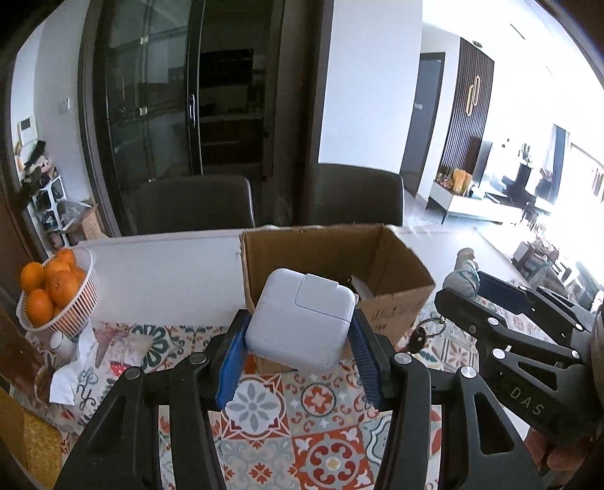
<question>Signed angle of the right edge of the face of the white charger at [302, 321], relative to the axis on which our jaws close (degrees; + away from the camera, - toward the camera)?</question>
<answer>1</answer>
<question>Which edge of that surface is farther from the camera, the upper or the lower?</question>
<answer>the upper edge</answer>
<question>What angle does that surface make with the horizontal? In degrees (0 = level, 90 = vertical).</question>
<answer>25 deg</answer>
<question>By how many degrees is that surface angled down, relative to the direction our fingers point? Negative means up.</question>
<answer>-41</answer>
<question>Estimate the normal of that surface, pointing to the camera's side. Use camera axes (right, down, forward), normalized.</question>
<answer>x=0.04, y=-0.48, z=-0.88</answer>
